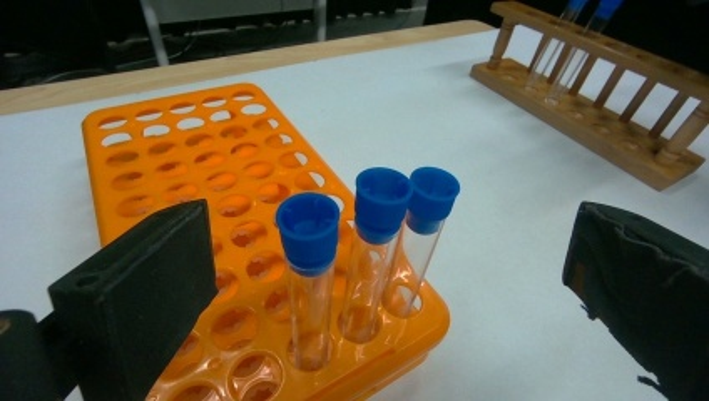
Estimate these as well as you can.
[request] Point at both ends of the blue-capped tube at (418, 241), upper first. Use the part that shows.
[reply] (443, 170) and (392, 314)
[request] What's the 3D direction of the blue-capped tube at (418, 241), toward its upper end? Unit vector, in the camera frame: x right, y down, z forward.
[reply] [0.12, -0.74, -0.66]
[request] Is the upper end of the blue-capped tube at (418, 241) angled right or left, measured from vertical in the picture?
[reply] right
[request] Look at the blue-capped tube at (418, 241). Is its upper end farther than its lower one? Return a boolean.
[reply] false
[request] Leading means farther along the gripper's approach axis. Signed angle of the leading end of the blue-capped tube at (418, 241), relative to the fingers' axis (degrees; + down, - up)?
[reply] 66
